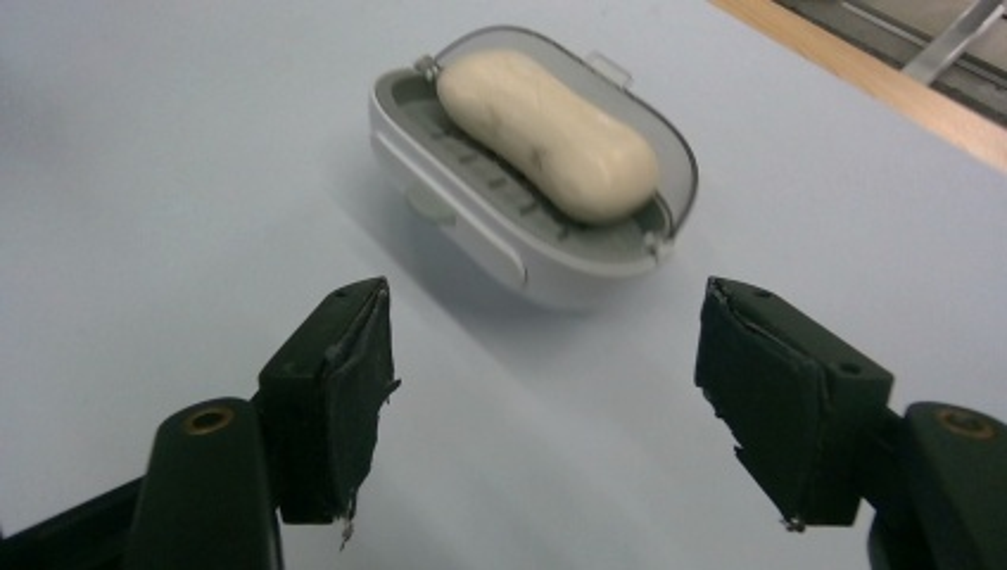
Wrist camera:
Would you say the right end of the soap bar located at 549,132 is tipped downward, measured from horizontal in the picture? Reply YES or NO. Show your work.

Ends: right 647,203; left 447,60
Result: YES

